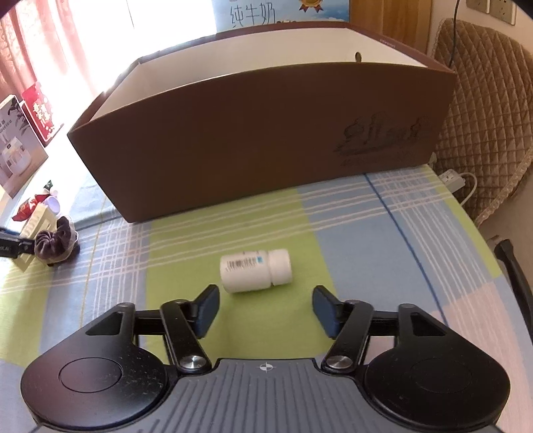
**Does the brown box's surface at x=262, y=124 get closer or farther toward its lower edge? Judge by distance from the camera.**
Farther.

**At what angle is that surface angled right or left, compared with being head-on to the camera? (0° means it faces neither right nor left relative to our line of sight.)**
11° right.

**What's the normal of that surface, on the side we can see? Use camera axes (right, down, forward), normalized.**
[0.18, 0.78, -0.60]

